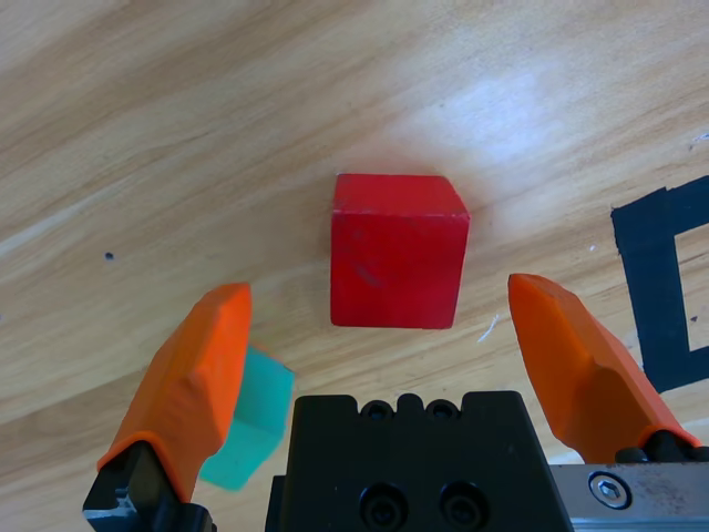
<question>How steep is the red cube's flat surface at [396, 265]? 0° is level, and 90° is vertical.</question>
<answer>1°.</answer>
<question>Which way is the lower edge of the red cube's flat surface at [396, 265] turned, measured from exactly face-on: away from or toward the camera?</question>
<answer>Away from the camera.</answer>
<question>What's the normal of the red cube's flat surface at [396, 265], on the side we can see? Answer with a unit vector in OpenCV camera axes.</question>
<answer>x=-0.01, y=0.47, z=-0.88</answer>
